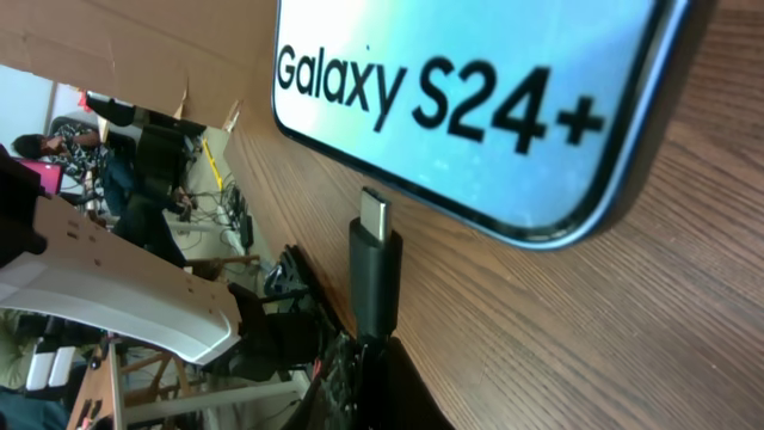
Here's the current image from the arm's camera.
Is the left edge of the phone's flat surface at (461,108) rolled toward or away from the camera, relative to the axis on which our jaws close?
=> away from the camera
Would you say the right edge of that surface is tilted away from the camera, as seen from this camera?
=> no
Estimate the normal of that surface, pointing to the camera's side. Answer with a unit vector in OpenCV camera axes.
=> x=-0.77, y=0.04, z=-0.64
